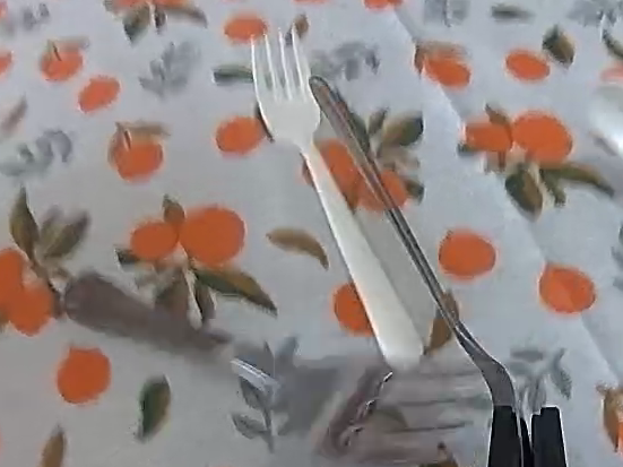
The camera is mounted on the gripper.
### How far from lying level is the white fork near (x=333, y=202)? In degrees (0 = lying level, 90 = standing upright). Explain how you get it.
Ends: lower (x=413, y=364); upper (x=260, y=38)
Axis, upper to lower (right, down, forward): [0.33, 0.75, -0.57]
Up: [-0.09, -0.58, -0.81]
Result: 0 degrees.

